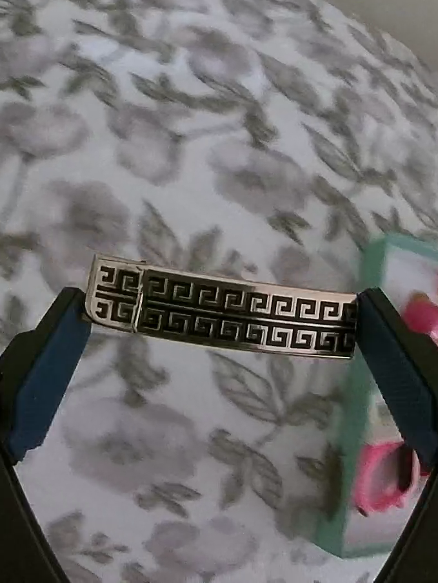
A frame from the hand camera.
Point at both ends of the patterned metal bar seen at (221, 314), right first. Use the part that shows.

(357, 329) and (86, 289)

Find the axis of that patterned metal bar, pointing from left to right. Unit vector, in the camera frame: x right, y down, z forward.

[0.99, 0.16, 0.07]

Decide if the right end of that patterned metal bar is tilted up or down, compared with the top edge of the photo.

down

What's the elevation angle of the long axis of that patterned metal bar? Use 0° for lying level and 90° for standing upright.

13°

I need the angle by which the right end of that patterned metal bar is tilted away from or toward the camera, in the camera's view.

6° away

